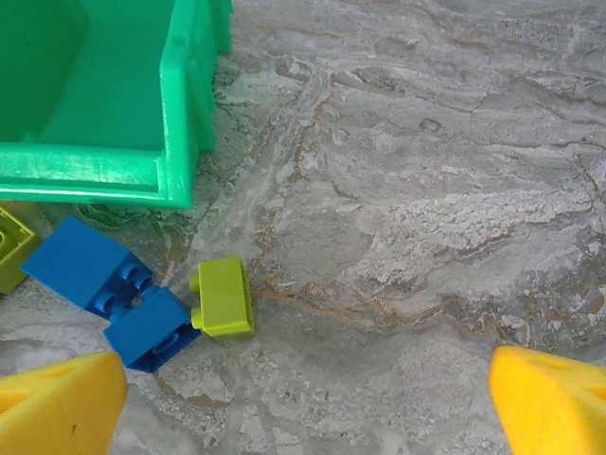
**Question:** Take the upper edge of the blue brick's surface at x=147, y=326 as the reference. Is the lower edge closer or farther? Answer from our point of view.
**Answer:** Closer.

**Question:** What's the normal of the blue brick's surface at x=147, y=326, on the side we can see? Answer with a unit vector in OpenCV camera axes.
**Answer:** x=0.03, y=-0.41, z=-0.91

